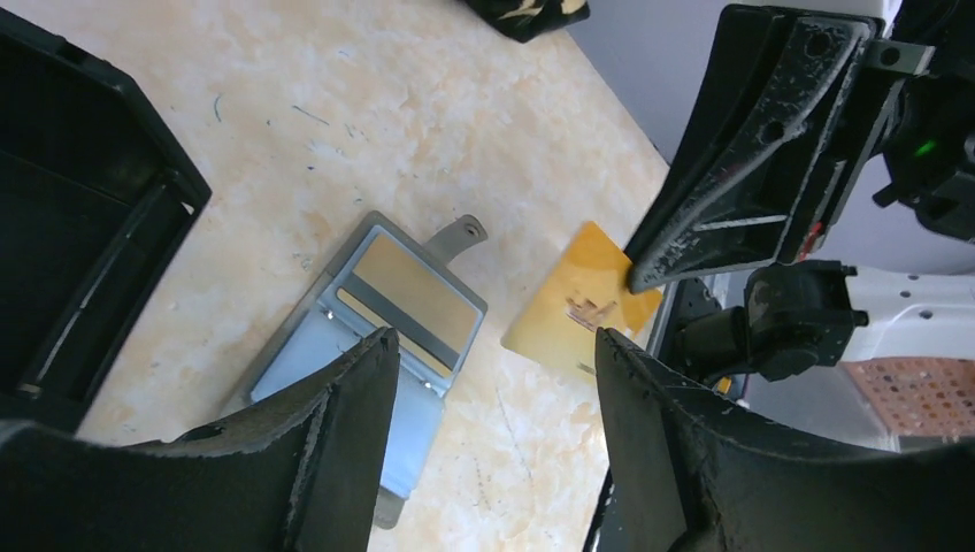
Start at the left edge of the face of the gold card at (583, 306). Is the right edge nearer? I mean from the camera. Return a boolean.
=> false
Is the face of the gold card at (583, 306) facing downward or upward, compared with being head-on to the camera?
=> down
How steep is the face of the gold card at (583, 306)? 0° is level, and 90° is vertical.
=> 33°
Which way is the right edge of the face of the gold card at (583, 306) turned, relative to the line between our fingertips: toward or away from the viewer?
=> away
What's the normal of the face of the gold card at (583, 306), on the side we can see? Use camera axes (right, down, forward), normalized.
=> (0.61, 0.25, -0.75)
